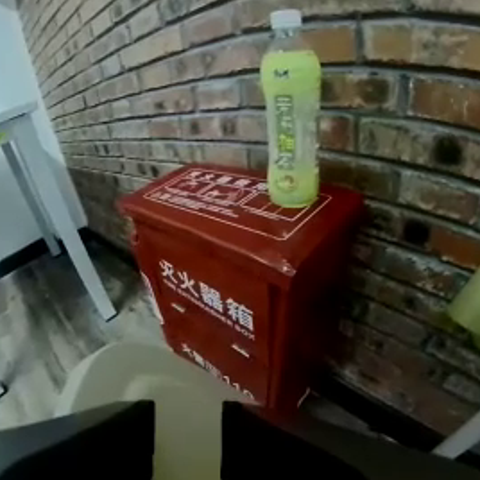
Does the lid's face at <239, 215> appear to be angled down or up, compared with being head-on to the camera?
Up
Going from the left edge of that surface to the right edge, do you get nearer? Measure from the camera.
Yes
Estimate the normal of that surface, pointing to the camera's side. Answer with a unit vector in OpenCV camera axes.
(-0.13, -0.80, -0.58)
